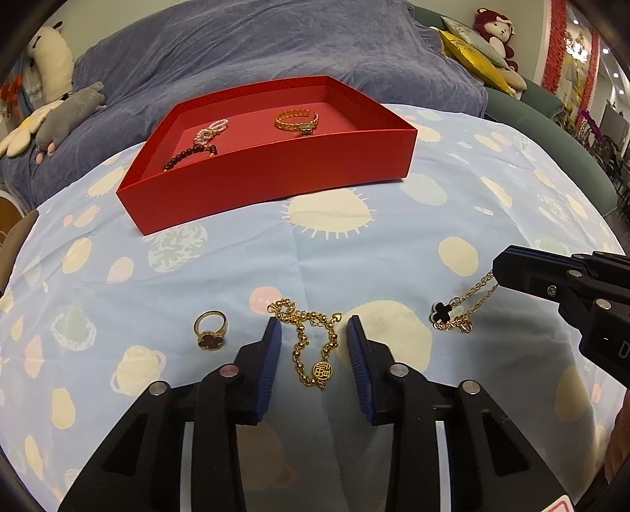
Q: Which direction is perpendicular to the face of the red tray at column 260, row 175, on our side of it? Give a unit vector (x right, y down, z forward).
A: [0.27, 0.77, -0.58]
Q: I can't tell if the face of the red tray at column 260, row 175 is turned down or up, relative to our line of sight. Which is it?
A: down
